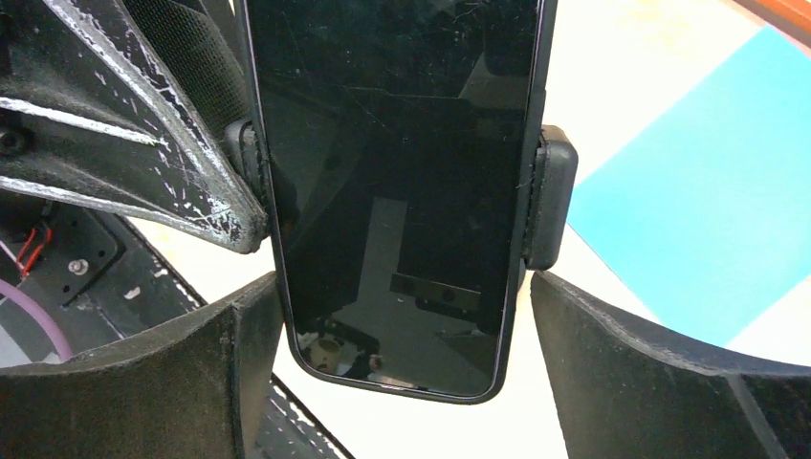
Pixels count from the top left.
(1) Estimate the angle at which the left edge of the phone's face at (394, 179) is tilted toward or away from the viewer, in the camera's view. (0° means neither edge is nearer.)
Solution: away from the viewer by 13 degrees
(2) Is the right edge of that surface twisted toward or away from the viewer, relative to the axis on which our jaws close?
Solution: toward the viewer
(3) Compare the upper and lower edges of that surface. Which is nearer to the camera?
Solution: the upper edge
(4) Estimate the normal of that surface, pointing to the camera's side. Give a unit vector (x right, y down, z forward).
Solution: x=-0.20, y=0.42, z=-0.89
